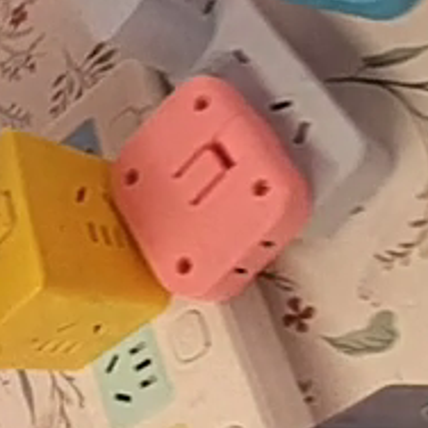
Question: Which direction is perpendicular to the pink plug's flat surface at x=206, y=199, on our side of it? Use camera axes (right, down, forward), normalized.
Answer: (-0.55, -0.21, -0.81)

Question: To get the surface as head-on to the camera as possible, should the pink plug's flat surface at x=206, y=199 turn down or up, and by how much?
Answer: Turn it down by 16°

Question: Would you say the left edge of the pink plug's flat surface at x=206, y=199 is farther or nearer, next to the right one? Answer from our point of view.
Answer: Farther

